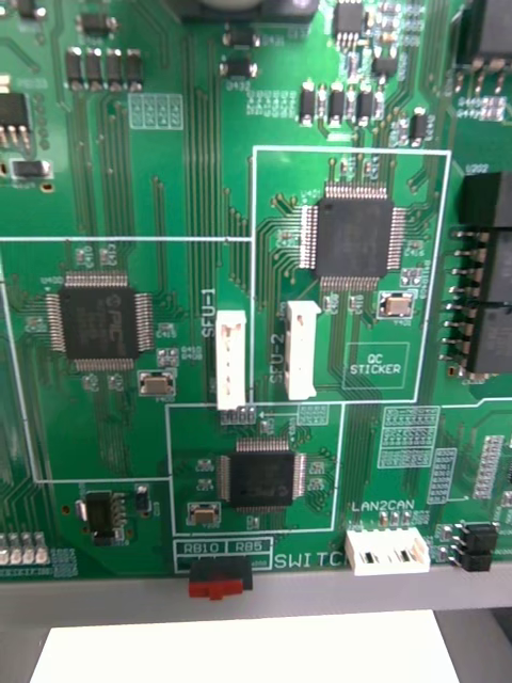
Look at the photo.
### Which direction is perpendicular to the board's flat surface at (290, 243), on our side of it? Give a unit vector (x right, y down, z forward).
x=0.07, y=0.30, z=-0.95

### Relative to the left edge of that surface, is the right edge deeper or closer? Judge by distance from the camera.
Deeper

